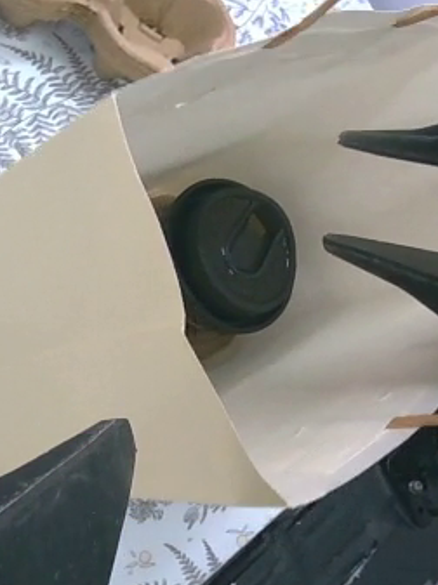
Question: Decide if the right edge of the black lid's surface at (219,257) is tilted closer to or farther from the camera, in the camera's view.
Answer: farther from the camera

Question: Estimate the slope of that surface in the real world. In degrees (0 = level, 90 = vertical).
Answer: 9 degrees

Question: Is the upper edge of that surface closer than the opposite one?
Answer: no

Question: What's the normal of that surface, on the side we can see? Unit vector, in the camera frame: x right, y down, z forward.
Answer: (0.48, -0.20, -0.85)

